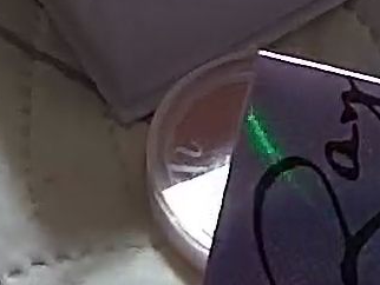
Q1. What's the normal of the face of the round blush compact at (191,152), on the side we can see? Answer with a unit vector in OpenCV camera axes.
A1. (-0.03, -0.51, -0.86)

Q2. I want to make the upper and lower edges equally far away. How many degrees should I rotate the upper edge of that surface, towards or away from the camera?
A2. Turn it 30° towards the camera

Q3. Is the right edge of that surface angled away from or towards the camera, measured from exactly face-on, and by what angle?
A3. 2° towards

